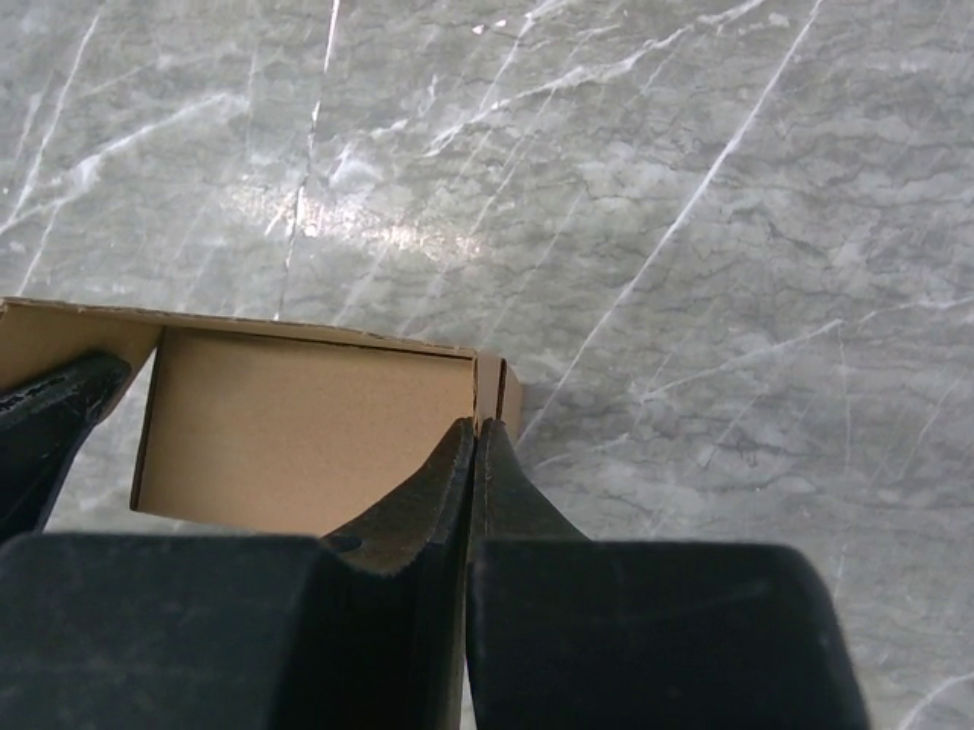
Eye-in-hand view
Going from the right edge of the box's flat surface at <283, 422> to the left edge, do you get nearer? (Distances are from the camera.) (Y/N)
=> N
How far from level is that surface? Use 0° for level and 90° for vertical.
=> 6 degrees
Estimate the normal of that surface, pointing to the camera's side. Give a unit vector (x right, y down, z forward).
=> [-0.12, -0.03, -0.99]
